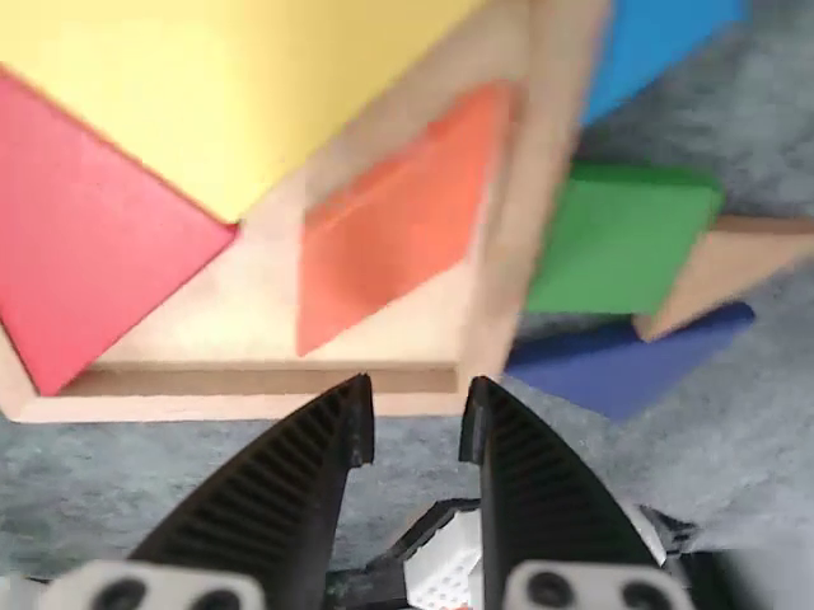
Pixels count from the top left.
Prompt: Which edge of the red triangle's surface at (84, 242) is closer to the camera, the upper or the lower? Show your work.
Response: Normal (right, down, forward): (0.08, 0.67, -0.74)
Result: Upper.

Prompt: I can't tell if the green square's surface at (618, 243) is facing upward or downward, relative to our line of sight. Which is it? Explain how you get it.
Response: Normal (right, down, forward): (0.07, 0.68, -0.73)
Result: Down.

